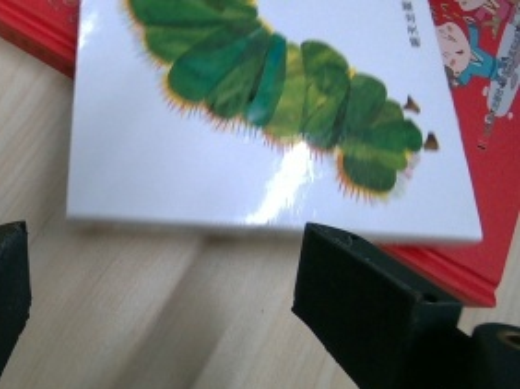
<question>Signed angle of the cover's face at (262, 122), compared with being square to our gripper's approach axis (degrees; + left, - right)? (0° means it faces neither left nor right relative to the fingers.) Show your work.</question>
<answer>Normal (right, down, forward): (0.38, -0.31, -0.87)
Fingers: (-0.30, -0.24, 0.92)
Result: -6</answer>
